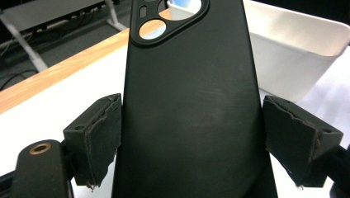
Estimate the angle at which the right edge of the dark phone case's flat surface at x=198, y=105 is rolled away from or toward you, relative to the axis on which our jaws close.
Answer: 4 deg toward
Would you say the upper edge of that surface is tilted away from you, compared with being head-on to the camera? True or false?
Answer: True
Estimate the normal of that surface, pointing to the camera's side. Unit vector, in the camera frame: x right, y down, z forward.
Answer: [-0.07, -0.23, -0.97]
